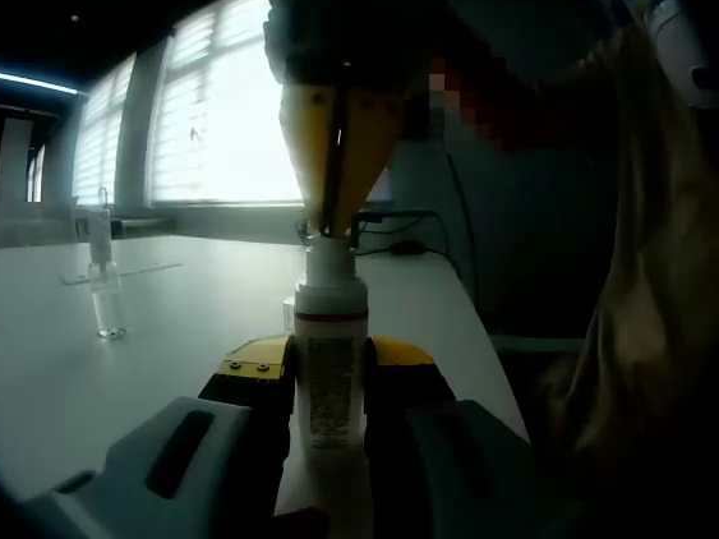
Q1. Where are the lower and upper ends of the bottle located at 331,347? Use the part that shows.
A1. 332,455 and 329,236

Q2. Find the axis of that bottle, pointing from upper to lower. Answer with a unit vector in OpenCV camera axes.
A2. x=0.02, y=1.00, z=0.08

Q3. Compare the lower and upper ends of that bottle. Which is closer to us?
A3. upper

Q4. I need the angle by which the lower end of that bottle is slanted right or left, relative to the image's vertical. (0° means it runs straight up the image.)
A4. right by 1 degree

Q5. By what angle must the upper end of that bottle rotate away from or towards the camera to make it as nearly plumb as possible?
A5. turn it towards the camera by 8 degrees

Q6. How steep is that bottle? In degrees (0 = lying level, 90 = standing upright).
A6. 82 degrees

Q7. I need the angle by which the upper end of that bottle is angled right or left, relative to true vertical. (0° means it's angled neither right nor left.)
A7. left by 2 degrees

